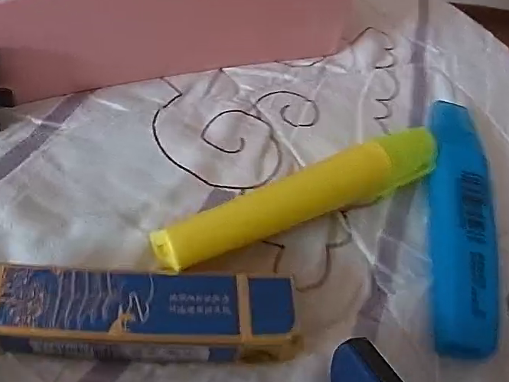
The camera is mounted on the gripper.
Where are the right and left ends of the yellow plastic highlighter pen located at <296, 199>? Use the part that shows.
<434, 140> and <155, 255>
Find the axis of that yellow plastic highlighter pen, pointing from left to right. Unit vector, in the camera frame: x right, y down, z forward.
[0.85, -0.33, 0.41]
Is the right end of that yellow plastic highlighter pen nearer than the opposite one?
no
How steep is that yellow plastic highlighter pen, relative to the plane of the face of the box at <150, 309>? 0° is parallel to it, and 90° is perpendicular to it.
2 degrees
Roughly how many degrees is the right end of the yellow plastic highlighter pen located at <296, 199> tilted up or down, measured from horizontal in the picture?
23 degrees up
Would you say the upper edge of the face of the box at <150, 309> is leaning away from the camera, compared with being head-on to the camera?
yes
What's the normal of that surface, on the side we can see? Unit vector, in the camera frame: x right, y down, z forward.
[0.17, -0.63, -0.76]
